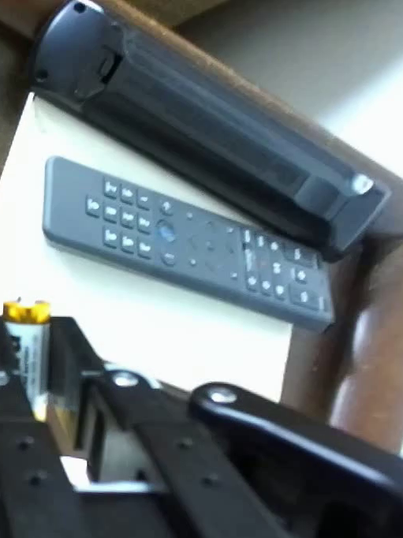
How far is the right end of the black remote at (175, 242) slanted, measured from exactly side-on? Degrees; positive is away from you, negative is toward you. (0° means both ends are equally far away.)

39

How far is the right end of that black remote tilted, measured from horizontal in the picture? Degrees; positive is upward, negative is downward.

-20

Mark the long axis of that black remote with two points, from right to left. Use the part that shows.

(343, 302) and (35, 192)

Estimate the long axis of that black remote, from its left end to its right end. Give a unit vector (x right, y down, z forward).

x=0.72, y=0.28, z=0.64

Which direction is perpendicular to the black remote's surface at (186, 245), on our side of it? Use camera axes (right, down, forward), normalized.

x=0.69, y=-0.33, z=-0.64

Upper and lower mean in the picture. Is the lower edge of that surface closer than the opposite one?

Yes

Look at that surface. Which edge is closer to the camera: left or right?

The left edge

